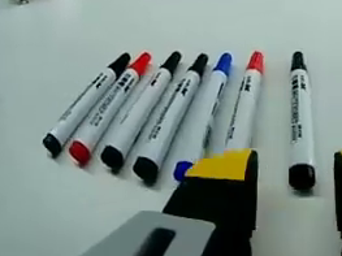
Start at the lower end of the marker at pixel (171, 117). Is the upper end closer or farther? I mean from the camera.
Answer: farther
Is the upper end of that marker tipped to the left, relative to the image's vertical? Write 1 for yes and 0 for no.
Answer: 0
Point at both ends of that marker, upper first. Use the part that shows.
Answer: (205, 55) and (140, 179)
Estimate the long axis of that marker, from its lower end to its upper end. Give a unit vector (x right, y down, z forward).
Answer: x=0.36, y=-0.70, z=0.62
